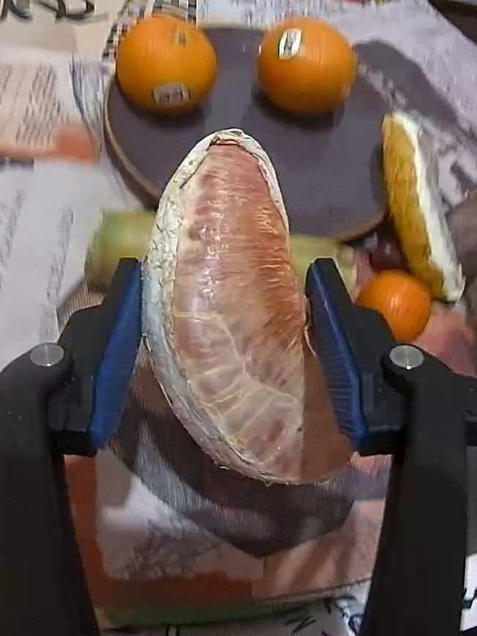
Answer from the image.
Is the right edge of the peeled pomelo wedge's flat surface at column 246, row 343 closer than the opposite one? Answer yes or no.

No.

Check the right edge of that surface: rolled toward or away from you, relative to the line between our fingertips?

Away.

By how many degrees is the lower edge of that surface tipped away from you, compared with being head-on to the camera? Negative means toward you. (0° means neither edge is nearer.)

-10

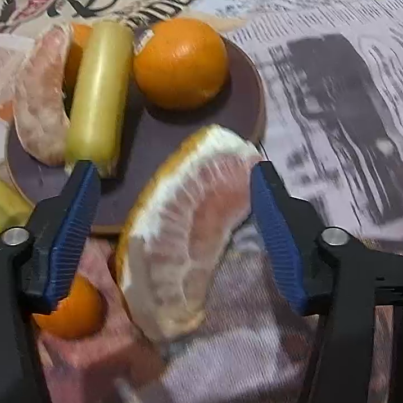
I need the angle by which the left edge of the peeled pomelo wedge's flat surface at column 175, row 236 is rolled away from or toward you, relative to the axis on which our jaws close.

Toward by 20 deg.

